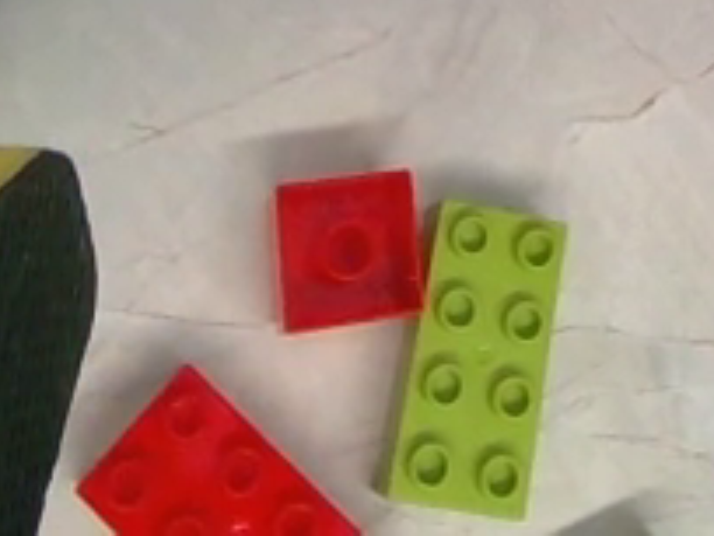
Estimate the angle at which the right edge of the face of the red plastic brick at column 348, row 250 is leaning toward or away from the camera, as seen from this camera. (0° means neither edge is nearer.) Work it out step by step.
Normal (right, down, forward): x=0.19, y=0.03, z=-0.98
Result: Away by 11 degrees.
